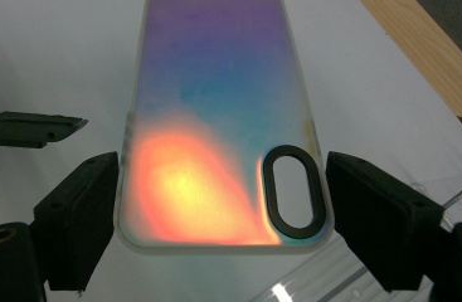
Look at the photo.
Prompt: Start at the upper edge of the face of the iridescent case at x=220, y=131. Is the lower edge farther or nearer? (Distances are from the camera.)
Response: nearer

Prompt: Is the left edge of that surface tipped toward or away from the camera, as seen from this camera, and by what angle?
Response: toward the camera by 4°

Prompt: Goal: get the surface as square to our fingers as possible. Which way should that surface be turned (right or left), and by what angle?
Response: turn it right by 1°

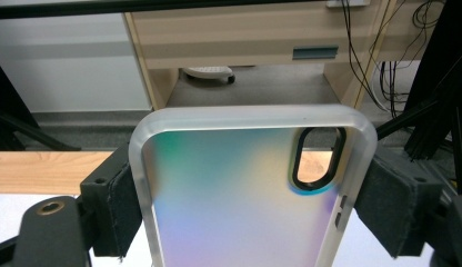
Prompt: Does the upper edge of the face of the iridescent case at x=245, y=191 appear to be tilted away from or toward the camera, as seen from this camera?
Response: toward the camera

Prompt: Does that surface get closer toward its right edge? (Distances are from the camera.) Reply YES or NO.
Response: NO

